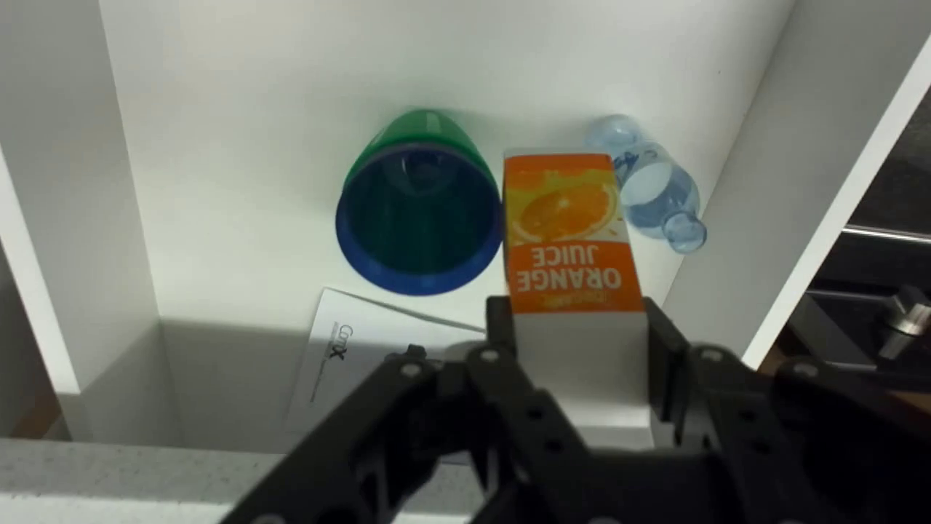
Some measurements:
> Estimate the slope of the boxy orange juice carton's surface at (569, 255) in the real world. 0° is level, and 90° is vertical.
65 degrees
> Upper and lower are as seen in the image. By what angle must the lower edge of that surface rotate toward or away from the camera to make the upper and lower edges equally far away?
turn it away from the camera by 35 degrees
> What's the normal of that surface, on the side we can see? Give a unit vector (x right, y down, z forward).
[-0.06, -0.55, -0.83]
